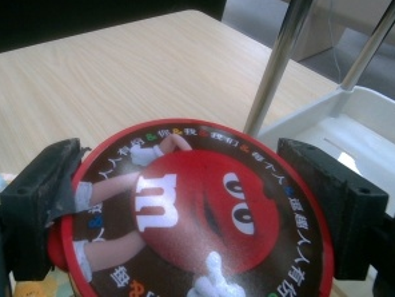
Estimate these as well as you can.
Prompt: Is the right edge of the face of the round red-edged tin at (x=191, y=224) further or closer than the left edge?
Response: further

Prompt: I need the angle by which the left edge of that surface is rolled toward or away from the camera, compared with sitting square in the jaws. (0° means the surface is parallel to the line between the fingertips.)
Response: 4 degrees toward the camera

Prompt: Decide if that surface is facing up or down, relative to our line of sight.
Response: up

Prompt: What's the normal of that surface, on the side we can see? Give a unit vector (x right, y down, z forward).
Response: [0.20, -0.61, -0.76]

